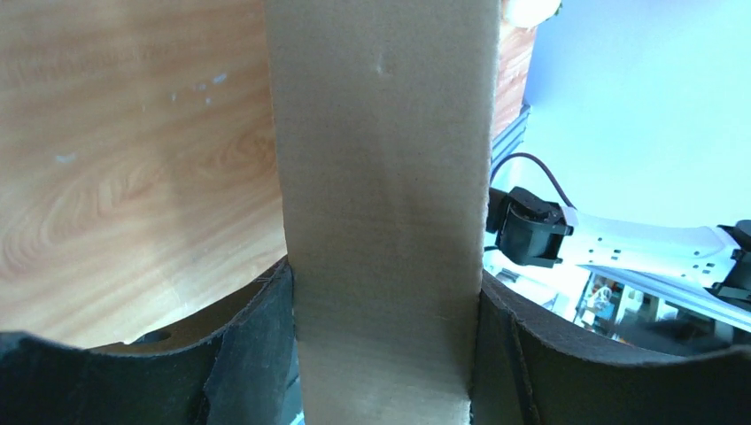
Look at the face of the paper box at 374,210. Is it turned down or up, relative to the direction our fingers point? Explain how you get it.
Normal (right, down, forward): x=-0.25, y=0.30, z=-0.92
Fingers: x=0.01, y=-0.77, z=0.64
Result: Up
